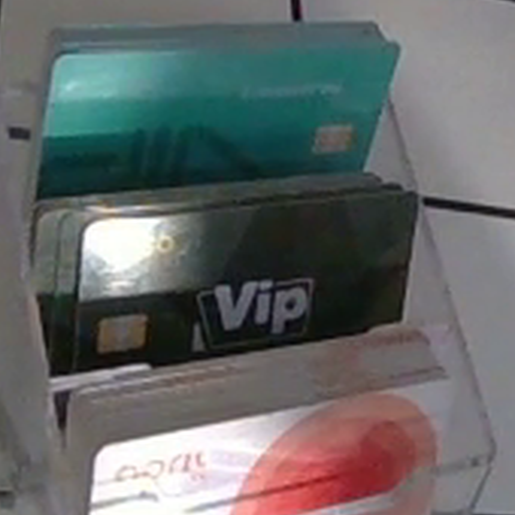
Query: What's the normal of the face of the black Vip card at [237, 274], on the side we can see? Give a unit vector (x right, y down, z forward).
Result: x=0.44, y=0.39, z=-0.81
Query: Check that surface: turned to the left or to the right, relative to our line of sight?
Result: to the right
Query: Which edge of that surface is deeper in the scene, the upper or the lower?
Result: the lower edge
